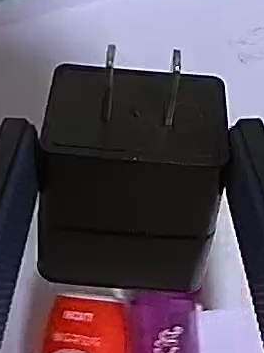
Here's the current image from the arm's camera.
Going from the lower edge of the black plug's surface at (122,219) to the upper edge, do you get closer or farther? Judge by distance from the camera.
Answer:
closer
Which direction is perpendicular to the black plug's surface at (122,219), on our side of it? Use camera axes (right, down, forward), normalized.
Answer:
[-0.05, 0.74, -0.67]
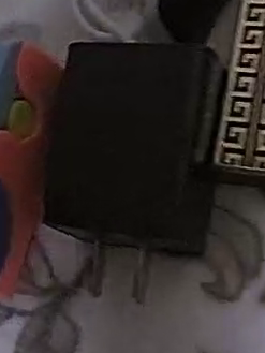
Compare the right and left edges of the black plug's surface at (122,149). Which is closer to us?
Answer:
right
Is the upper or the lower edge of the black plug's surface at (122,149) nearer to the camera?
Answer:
lower
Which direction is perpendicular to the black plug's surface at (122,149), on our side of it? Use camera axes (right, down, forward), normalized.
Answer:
[-0.36, -0.18, -0.92]
